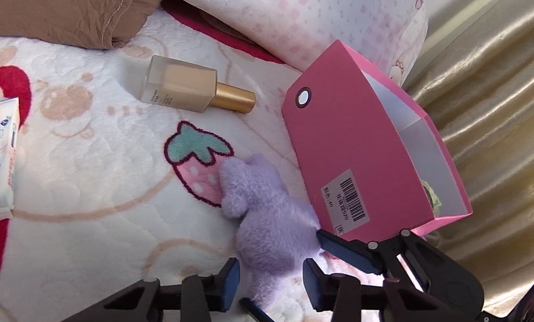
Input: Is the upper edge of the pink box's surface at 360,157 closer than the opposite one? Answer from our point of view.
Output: nope
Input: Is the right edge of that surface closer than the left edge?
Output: yep
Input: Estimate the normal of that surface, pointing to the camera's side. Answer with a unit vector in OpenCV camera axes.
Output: [-0.81, -0.12, -0.57]
